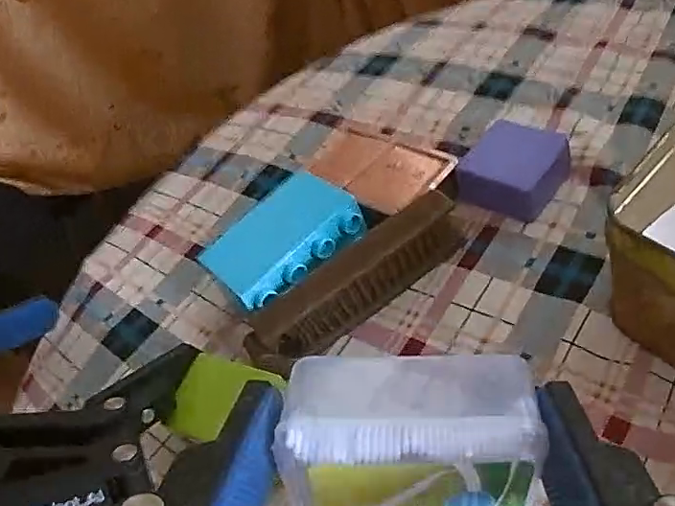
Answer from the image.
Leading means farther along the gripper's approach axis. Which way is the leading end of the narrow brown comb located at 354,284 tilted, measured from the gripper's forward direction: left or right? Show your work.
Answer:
Ends: right 458,209; left 250,358
Axis, left to right (right, down, forward): (0.81, -0.57, 0.15)
Fingers: (0.11, -0.27, 0.96)
Result: Right.
